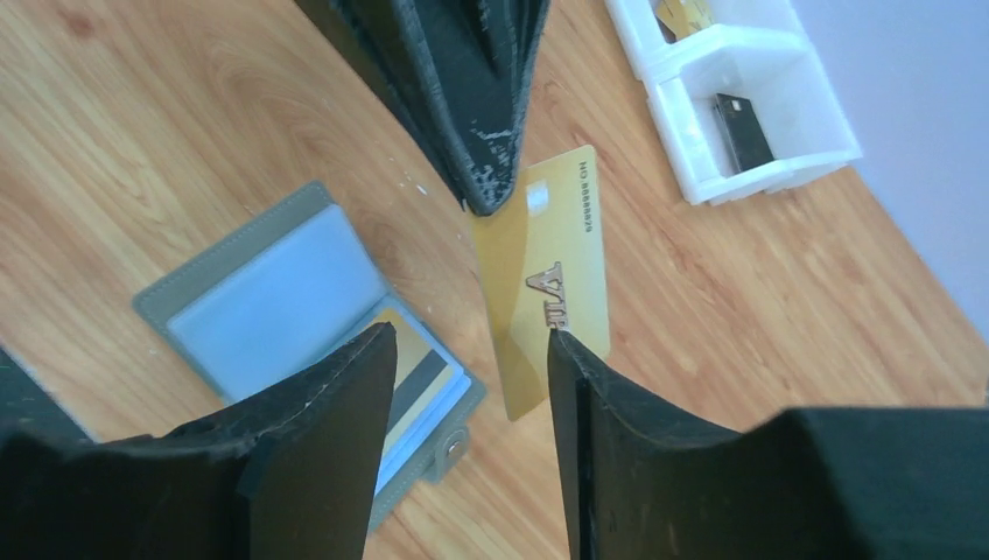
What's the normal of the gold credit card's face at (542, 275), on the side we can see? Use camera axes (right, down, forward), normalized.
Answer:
(0.60, 0.24, -0.76)
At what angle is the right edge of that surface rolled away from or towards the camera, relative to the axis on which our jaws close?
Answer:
37° away from the camera
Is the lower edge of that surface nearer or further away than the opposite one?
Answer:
further away
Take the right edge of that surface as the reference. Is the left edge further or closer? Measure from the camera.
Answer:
closer
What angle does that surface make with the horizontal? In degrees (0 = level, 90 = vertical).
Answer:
32°
